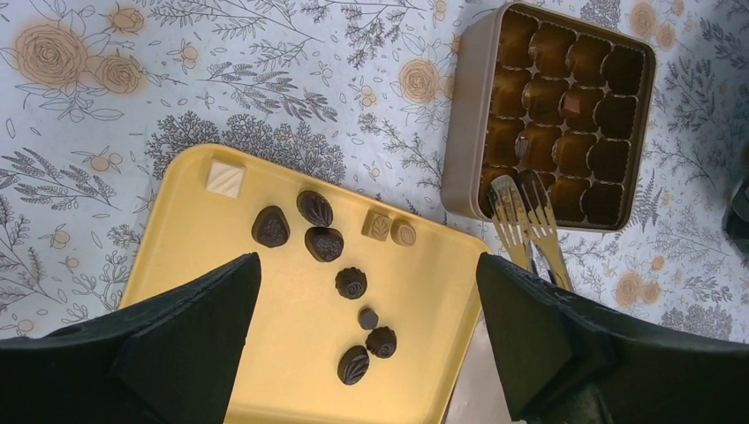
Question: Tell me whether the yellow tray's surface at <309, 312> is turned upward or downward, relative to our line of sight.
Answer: Downward

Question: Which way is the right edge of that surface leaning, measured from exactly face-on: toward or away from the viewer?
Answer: Away from the viewer

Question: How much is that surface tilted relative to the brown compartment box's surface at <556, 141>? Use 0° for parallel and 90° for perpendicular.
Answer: 4 degrees

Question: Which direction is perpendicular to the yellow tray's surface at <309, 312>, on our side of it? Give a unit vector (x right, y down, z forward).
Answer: [0.31, 0.11, -0.94]

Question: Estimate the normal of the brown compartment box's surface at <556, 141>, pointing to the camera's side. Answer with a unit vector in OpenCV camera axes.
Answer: [0.24, 0.11, -0.97]

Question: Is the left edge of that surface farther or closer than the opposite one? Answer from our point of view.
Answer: Closer

